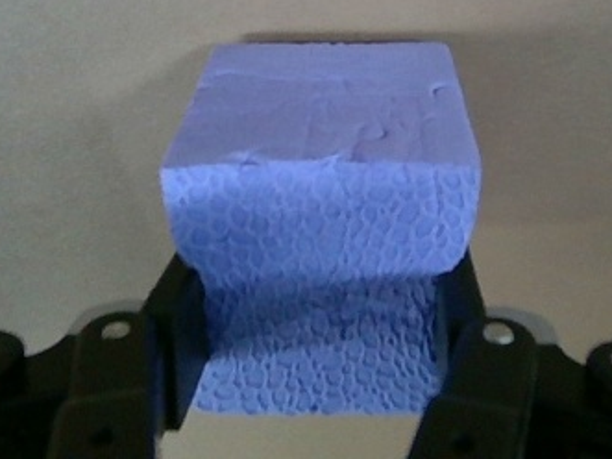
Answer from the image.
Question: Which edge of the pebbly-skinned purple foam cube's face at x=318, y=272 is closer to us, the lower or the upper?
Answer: The upper edge

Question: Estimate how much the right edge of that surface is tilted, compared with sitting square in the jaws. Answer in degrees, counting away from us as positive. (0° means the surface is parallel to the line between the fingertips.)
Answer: 1

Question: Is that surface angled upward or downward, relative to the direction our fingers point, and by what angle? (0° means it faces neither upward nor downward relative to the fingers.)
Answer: 13 degrees downward

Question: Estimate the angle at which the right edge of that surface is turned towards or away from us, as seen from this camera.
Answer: 3 degrees towards us

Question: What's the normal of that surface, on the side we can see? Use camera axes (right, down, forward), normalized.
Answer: [-0.07, 0.56, -0.83]

